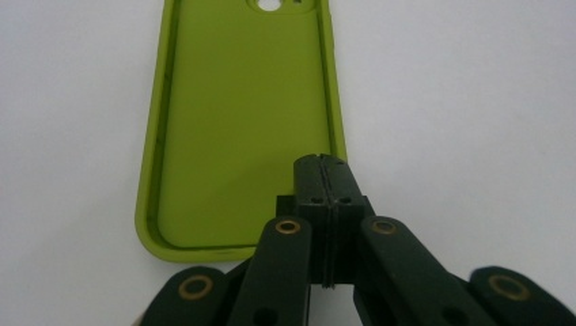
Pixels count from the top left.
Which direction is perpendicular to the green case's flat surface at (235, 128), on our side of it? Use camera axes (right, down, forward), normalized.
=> x=0.05, y=-0.33, z=-0.94
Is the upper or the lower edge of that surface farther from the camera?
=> Upper
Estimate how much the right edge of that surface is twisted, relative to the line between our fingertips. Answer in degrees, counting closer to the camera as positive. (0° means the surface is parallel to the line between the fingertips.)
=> -3
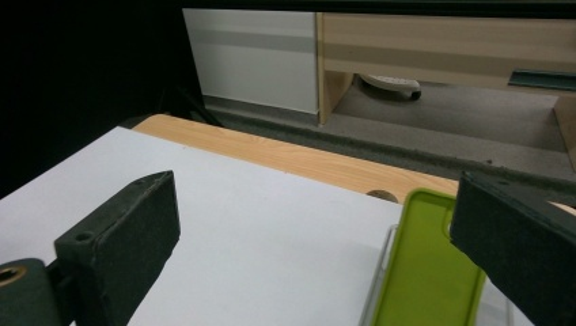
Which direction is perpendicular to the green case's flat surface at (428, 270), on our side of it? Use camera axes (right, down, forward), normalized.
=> x=-0.31, y=-0.20, z=-0.93
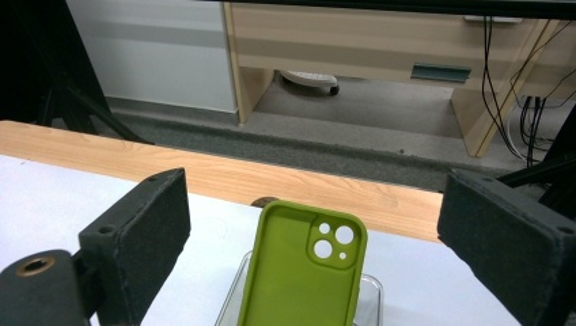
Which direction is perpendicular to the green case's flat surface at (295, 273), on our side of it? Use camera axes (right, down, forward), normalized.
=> x=-0.12, y=-0.18, z=-0.98
